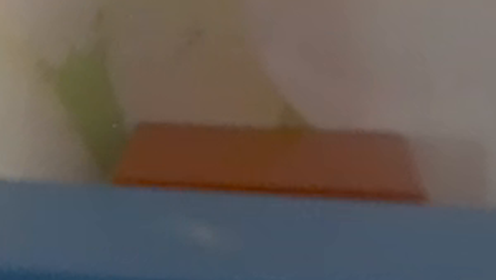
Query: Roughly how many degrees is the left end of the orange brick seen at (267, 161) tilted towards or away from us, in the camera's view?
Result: Towards us by 1°
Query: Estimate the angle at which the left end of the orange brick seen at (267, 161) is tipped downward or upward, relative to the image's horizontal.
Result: Upward by 3°
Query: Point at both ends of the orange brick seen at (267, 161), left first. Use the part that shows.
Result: (112, 153) and (425, 169)
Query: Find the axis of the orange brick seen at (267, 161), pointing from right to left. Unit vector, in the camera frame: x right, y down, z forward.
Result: (-1.00, -0.04, 0.00)
